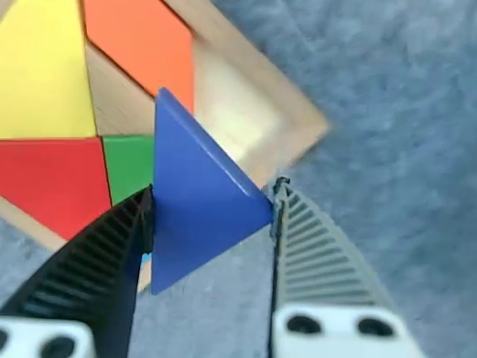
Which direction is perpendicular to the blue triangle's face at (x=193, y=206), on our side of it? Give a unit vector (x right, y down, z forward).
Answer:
x=-0.12, y=0.42, z=-0.90
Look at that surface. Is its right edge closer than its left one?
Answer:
Yes.
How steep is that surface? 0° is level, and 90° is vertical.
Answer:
13 degrees.
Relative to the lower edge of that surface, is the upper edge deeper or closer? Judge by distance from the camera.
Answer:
Closer.
